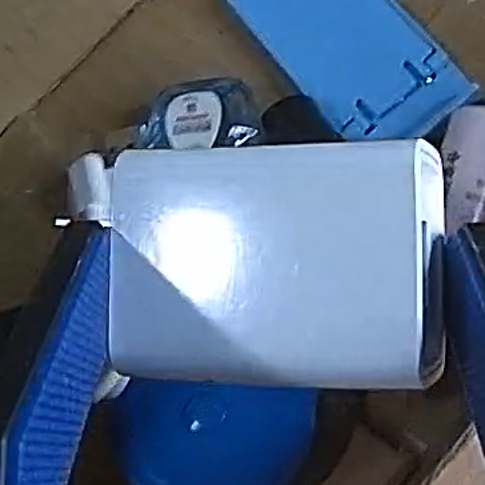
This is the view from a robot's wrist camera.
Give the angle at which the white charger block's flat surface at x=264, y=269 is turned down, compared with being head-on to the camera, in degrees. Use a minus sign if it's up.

-1

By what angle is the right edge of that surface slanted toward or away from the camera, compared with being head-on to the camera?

Toward by 12 degrees.

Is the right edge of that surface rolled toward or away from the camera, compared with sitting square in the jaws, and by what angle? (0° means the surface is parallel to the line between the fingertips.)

Toward by 11 degrees.

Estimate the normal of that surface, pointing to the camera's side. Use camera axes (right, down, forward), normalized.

[-0.24, -0.06, -0.97]

